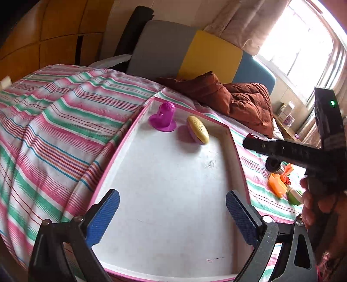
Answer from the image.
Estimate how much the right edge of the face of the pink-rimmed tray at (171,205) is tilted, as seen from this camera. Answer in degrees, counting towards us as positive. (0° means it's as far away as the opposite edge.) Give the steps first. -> Normal (right, down, forward): x=0.32, y=-0.71, z=-0.63
Result: -19
